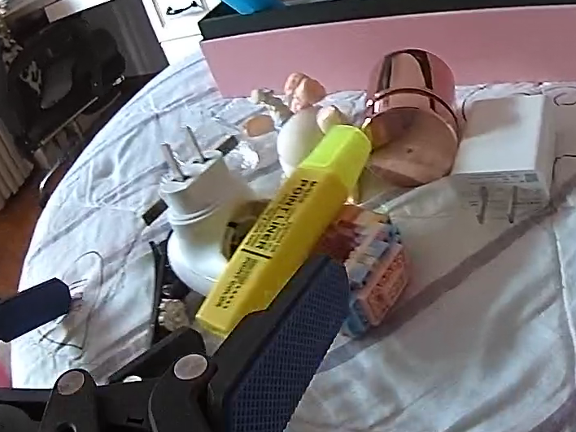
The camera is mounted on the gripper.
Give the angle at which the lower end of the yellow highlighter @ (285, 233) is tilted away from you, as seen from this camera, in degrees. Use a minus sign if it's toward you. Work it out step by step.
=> Ends: lower (212, 335); upper (365, 134)
Axis, upper to lower (right, down, forward): [-0.58, 0.70, -0.42]
Result: -25
